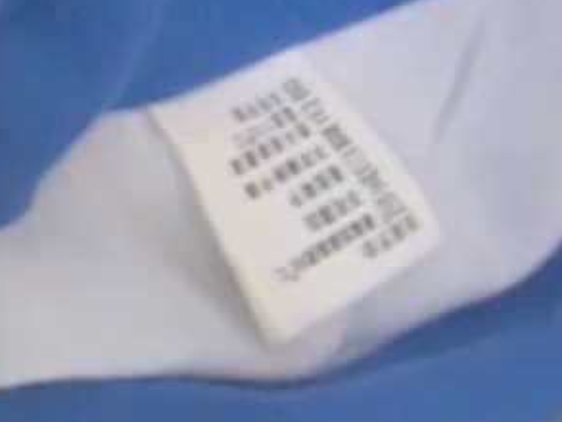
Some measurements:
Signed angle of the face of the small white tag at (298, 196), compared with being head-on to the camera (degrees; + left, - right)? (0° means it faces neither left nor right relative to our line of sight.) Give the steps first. Normal (right, down, forward): [0.65, -0.27, -0.71]
Result: -44
